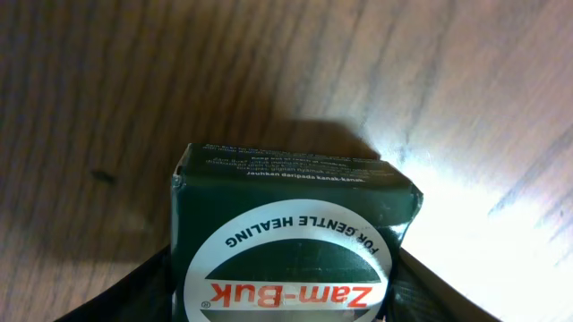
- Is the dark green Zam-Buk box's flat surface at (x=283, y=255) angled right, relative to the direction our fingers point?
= Yes
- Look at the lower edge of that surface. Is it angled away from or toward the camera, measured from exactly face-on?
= Away from the camera
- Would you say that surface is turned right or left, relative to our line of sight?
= Right
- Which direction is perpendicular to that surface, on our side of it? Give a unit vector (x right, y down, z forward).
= (0.15, 0.30, -0.94)
